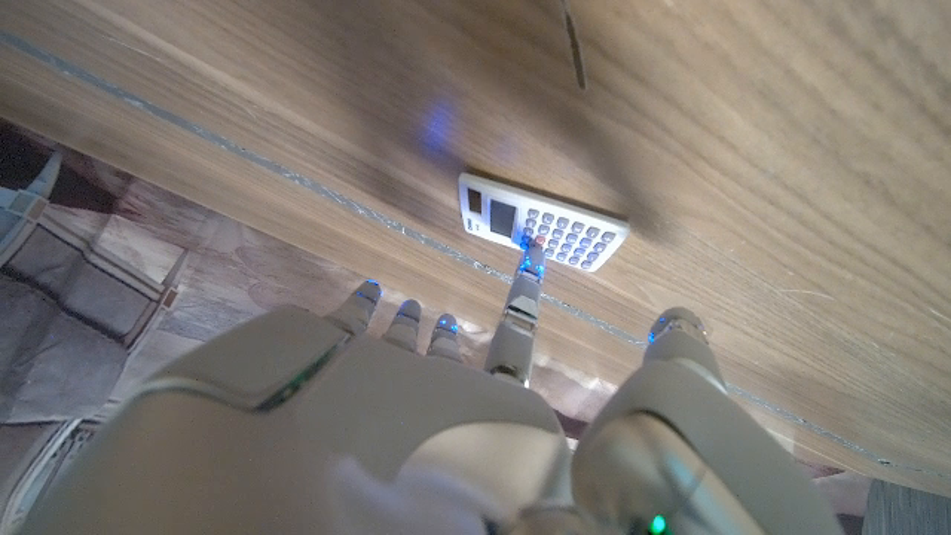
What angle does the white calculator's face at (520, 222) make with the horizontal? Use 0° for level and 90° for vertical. 3 deg.
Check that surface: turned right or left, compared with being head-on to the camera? Left.
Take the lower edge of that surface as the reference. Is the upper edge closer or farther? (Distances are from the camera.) Closer.
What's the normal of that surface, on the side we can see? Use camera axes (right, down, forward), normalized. (-0.32, 0.87, -0.37)
